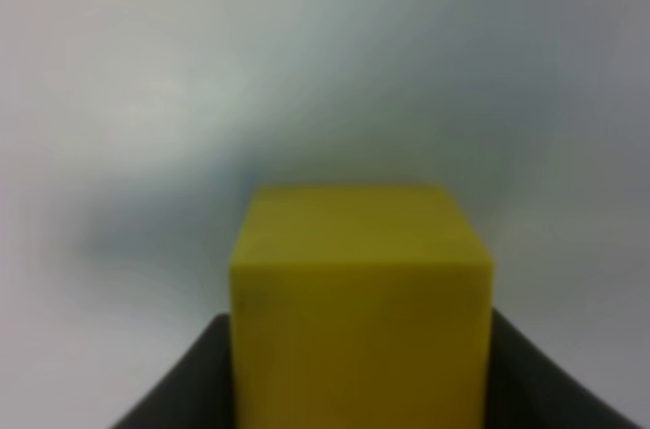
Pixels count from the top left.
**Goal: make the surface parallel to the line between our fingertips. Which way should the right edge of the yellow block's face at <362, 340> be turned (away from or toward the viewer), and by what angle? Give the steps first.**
Normal (right, down, forward): [0.03, 0.22, -0.97]
Line between the fingertips: [1.00, -0.01, 0.00]
Result: Turn it 1° toward the viewer.

